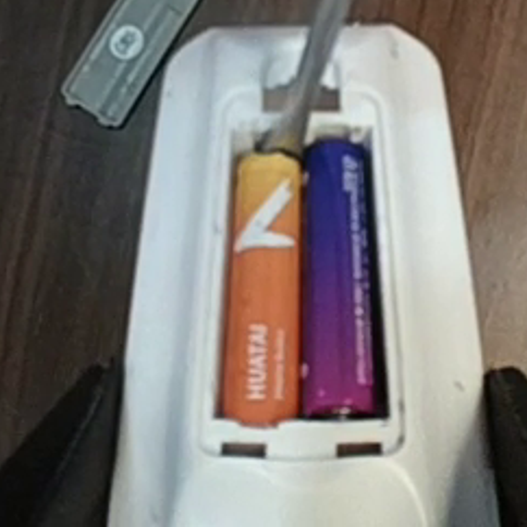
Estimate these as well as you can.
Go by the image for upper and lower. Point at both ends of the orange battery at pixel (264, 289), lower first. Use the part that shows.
(259, 425) and (269, 154)

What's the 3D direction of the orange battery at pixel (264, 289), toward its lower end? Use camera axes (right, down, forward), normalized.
[-0.03, 0.89, -0.46]

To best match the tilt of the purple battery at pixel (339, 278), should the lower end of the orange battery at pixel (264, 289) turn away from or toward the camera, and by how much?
turn it away from the camera by 1 deg

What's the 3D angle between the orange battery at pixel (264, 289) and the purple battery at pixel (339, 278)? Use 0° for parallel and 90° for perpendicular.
2 deg

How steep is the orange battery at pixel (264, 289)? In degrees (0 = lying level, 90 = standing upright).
27 deg

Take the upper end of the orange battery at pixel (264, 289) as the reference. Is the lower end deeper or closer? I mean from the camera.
closer

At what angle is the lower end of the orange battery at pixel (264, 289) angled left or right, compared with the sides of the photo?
left by 2 deg

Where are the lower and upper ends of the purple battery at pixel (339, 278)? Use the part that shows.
(340, 417) and (338, 140)

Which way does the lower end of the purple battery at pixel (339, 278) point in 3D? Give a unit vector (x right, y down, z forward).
[-0.05, 0.90, -0.44]

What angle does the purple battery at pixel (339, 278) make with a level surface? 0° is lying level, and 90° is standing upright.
26 deg

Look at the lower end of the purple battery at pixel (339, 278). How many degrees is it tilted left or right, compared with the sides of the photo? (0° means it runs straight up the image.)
0 deg

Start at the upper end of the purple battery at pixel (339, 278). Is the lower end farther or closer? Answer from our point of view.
closer

